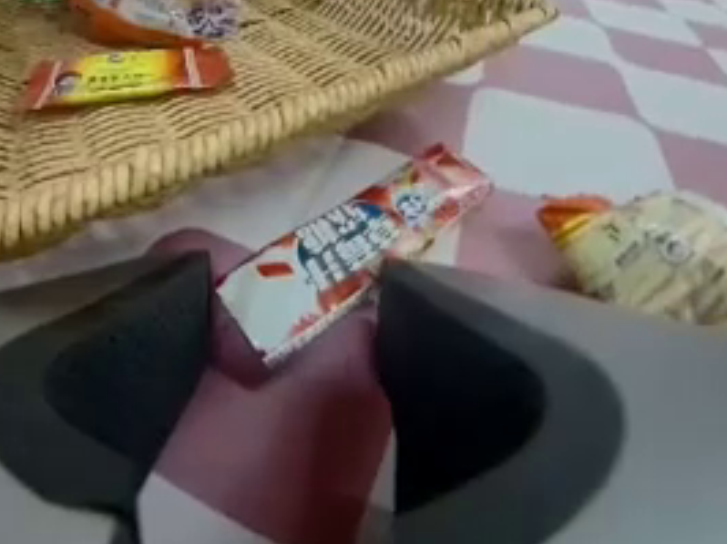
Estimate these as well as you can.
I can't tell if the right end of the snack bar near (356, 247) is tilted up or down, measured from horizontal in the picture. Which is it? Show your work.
Ends: right (471, 159); left (231, 329)
Result: Up
